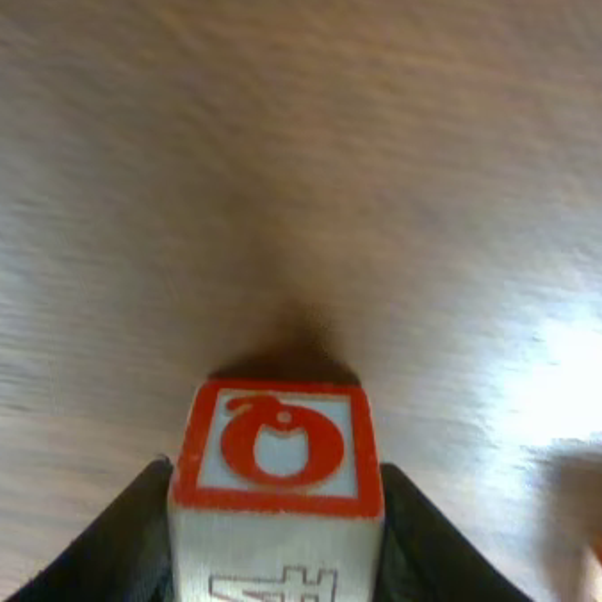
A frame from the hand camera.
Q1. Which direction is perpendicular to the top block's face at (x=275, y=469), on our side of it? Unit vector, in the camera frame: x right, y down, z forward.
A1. (0.08, -0.85, -0.53)

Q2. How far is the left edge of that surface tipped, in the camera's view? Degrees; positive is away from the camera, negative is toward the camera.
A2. -4

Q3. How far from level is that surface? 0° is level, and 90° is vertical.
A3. 87 degrees

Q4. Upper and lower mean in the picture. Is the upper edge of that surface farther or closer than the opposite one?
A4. farther

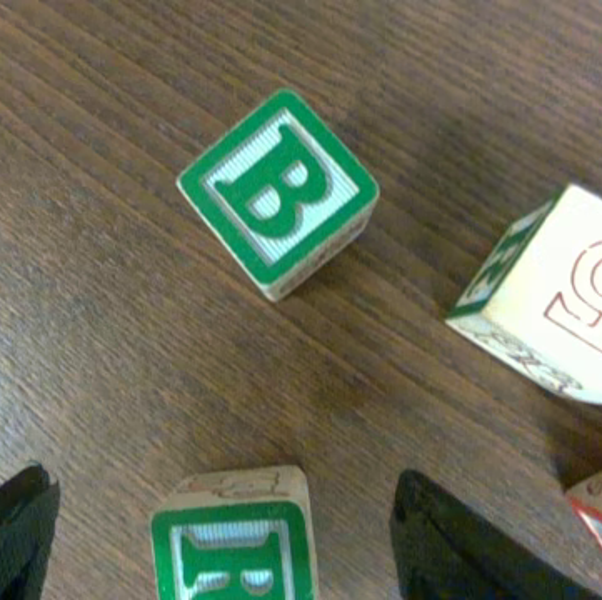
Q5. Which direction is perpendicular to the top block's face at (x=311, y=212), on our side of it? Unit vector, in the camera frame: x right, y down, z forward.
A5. (0.00, -0.08, -1.00)

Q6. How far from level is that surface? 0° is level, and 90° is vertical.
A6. 1 degree

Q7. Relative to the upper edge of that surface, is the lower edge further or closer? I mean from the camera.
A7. closer

